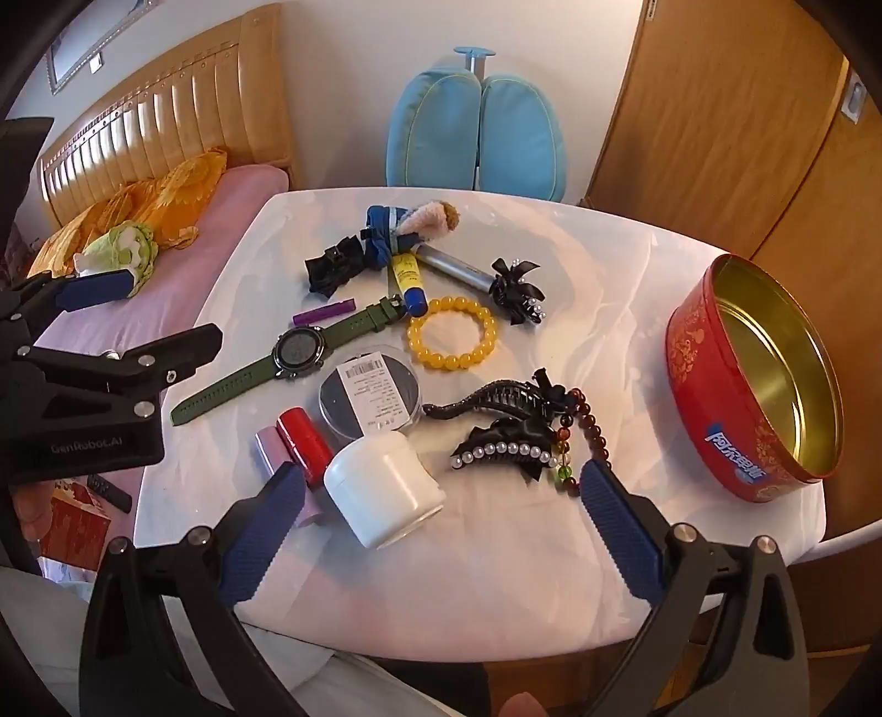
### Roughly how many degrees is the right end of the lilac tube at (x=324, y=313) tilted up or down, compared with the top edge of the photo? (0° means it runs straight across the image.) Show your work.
Ends: right (x=355, y=303); left (x=293, y=322)
Result: up by 17 deg

